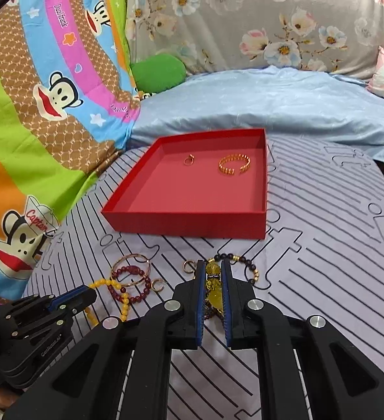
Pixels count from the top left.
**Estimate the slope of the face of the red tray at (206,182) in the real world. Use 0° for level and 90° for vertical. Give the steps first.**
Normal (right, down, forward): [-0.26, -0.69, -0.68]
Up: [-0.25, -0.69, -0.68]
Result: 0°

